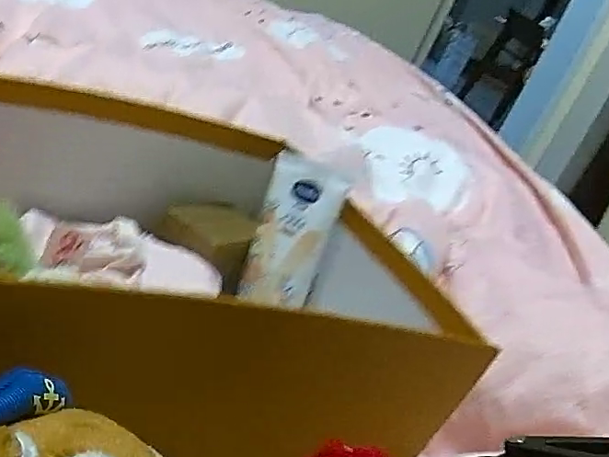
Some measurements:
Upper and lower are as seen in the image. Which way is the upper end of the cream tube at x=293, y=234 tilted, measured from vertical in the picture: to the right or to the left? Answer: To the right.
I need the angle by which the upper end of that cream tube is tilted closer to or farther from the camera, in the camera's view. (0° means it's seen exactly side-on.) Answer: Farther from the camera by 4°.
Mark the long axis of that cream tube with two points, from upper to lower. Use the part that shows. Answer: x=318, y=161 and x=266, y=307
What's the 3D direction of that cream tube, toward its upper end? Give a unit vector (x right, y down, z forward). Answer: (0.34, -0.94, 0.08)
